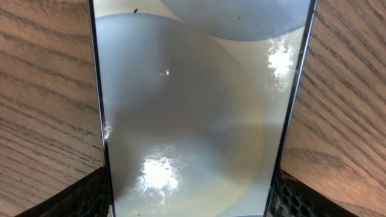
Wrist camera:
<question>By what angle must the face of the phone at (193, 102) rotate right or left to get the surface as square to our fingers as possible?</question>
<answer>0 degrees</answer>
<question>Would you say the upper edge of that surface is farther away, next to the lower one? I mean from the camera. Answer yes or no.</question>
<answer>No</answer>
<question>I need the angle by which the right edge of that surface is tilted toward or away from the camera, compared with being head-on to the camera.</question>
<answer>0 degrees</answer>
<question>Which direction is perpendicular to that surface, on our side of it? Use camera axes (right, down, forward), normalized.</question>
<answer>x=0.00, y=0.29, z=-0.96</answer>
